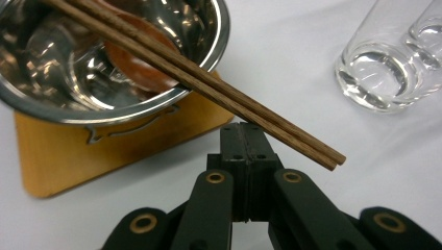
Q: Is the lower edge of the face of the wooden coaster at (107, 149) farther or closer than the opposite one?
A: closer
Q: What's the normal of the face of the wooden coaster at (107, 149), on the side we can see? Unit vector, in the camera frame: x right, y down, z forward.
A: x=0.06, y=-0.42, z=-0.90
